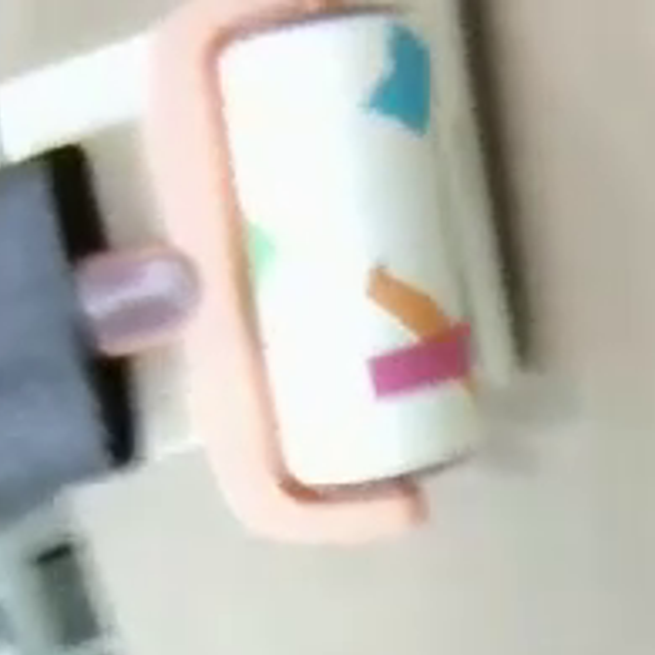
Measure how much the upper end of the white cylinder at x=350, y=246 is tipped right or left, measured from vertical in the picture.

Left by 9°

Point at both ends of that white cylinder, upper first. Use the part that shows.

x=319, y=17 and x=390, y=476

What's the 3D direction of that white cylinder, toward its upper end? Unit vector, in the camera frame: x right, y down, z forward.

[-0.19, -0.98, -0.04]

